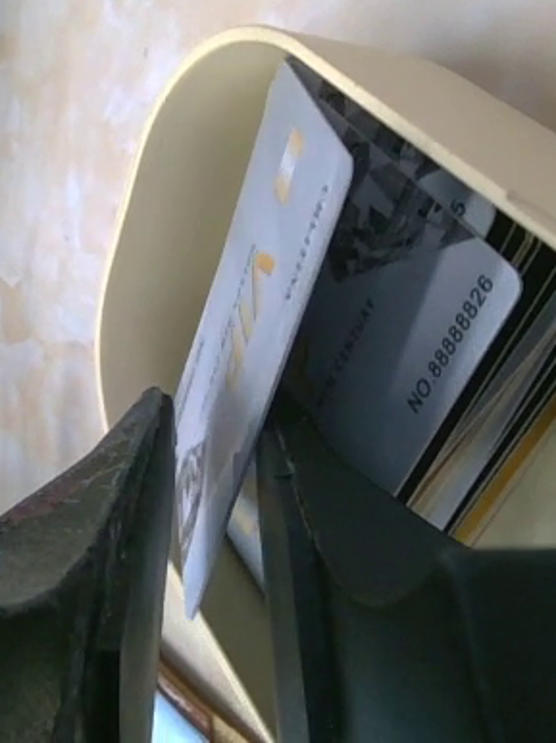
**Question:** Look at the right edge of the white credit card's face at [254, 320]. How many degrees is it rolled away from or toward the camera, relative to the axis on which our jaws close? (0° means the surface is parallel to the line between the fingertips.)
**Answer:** 69° toward.

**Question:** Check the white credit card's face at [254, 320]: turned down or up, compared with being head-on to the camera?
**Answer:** Up.

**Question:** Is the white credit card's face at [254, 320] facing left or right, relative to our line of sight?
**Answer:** Left.

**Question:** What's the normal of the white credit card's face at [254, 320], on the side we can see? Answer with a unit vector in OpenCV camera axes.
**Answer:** [-0.91, -0.13, -0.39]

